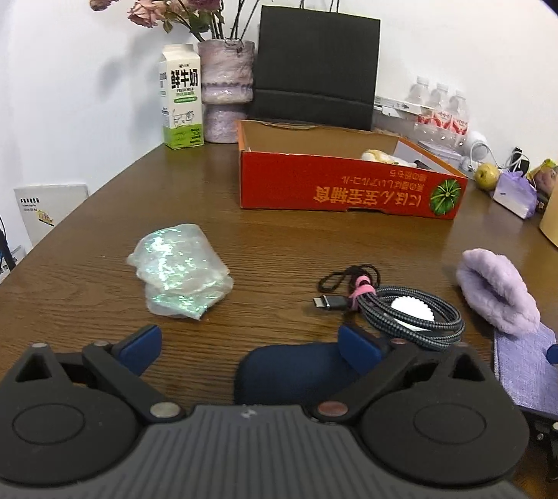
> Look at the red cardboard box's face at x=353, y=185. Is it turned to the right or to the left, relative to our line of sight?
to the right
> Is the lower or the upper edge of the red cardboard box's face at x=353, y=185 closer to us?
the upper edge
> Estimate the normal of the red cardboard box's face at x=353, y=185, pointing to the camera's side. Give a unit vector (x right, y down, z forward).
x=0.12, y=0.61, z=-0.78
